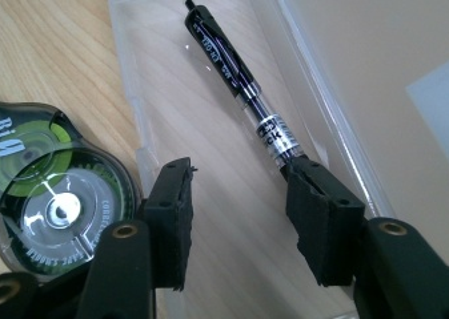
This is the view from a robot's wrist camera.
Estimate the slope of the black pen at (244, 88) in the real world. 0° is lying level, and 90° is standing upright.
4°
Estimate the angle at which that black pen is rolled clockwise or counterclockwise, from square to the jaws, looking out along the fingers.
CCW by 34°
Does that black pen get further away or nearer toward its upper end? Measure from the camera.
Further away
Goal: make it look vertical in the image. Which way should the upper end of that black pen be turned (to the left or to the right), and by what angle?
Turn it right by 34°
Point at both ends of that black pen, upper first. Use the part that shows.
(186, 0) and (298, 168)
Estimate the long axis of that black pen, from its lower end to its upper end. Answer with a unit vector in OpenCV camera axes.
[-0.50, -0.84, 0.23]
